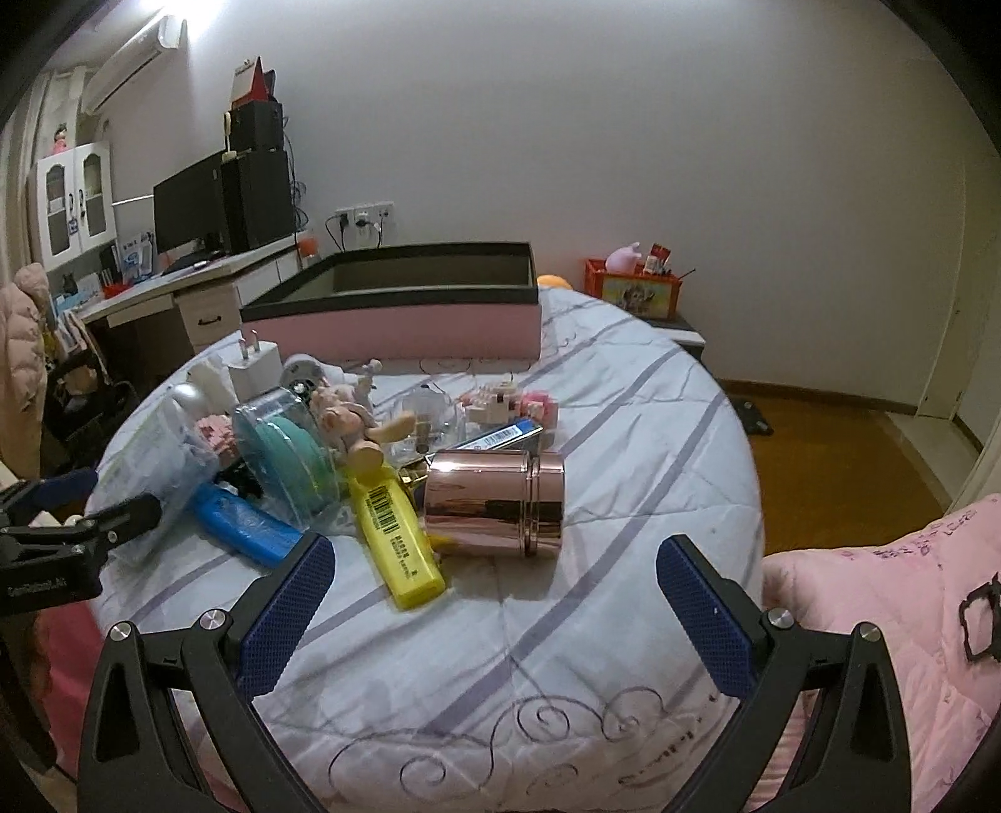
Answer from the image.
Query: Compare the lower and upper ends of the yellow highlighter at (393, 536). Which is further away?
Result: upper
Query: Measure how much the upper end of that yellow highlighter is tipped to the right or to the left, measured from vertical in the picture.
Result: 23° left
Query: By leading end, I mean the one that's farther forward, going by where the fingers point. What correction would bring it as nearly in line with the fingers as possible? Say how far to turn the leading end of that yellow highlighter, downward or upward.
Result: turn it 22° down
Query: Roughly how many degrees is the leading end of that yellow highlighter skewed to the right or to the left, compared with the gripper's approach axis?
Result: 30° left
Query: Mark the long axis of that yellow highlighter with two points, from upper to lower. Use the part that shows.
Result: (366, 467) and (423, 603)
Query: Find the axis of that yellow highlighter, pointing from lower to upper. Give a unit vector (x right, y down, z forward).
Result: x=-0.48, y=-0.49, z=0.73
